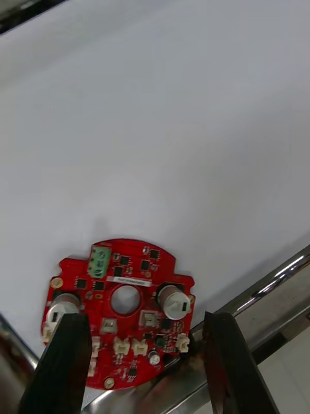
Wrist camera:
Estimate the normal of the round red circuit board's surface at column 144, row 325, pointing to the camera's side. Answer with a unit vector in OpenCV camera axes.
(0.26, -0.01, -0.97)
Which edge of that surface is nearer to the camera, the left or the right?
The left edge
